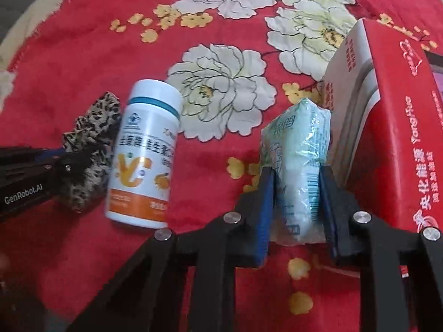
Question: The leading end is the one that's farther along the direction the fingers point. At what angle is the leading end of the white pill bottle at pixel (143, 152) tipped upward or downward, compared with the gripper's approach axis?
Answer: upward by 47 degrees

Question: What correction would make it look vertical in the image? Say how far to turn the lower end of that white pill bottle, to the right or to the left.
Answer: turn it to the right by 10 degrees

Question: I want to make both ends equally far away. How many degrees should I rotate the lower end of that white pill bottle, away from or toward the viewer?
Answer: turn it away from the viewer by 16 degrees

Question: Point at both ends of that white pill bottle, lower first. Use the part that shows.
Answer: (135, 225) and (160, 80)

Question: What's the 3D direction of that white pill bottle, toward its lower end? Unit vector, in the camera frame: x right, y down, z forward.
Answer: [-0.07, 0.96, -0.25]

